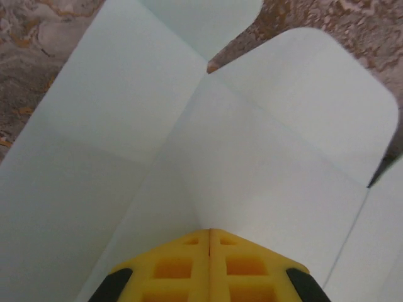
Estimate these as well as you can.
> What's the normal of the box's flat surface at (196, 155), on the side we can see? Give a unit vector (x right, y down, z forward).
x=0.29, y=0.07, z=-0.96
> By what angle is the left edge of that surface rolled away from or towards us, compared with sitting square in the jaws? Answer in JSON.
{"direction": "towards", "degrees": 18}
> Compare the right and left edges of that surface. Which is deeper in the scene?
Right
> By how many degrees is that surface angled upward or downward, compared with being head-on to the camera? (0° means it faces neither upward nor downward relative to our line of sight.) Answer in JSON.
{"direction": "down", "degrees": 5}
